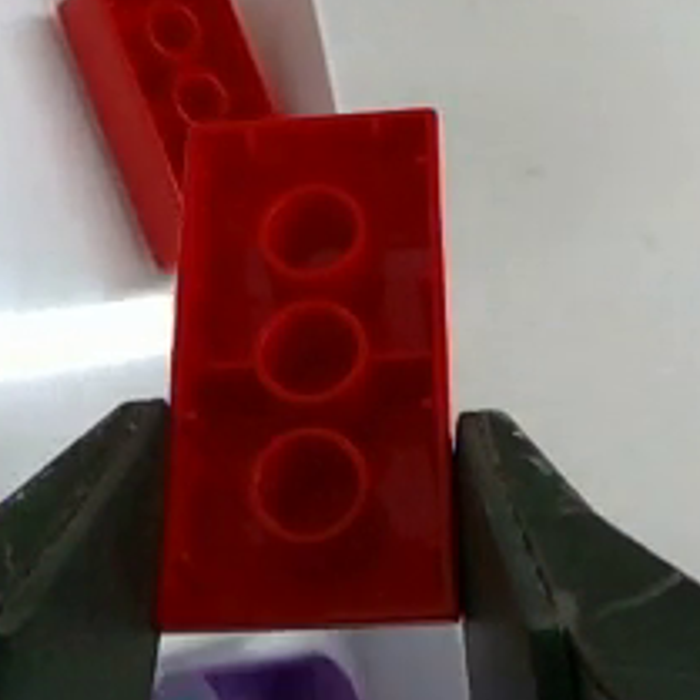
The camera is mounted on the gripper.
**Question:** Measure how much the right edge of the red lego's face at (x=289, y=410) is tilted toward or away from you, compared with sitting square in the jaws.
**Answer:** 3° toward

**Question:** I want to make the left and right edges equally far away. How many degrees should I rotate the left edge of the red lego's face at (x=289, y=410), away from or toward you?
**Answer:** turn it 8° toward me

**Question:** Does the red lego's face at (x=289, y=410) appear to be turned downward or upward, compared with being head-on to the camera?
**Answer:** up

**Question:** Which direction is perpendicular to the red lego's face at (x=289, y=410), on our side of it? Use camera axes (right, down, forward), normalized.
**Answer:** x=-0.08, y=-0.39, z=-0.92

